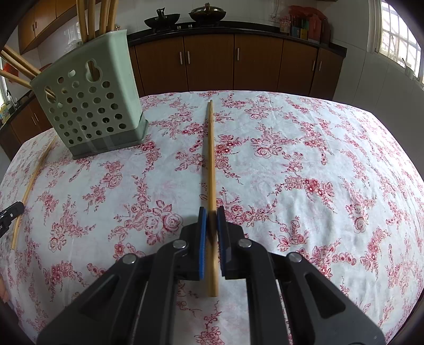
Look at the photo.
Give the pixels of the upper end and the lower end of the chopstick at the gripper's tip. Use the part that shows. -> (210,100) and (212,296)
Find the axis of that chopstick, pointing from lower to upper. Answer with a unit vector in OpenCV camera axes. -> [-0.01, -0.76, 0.65]
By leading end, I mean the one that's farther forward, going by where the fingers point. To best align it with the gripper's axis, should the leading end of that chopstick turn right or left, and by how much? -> 0 deg
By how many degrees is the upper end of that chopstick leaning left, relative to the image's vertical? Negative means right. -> 1
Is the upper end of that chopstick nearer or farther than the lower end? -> farther
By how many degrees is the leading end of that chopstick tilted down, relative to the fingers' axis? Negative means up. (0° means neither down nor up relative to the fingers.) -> -35
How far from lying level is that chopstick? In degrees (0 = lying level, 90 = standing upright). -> 1 deg
